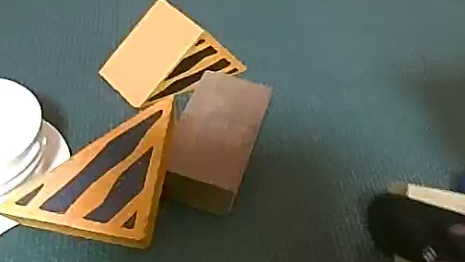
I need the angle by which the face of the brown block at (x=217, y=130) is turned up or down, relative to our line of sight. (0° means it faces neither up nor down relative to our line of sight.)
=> 49 degrees up
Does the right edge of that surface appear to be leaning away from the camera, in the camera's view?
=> yes
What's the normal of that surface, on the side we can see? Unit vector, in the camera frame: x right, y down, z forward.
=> (0.16, -0.74, -0.65)
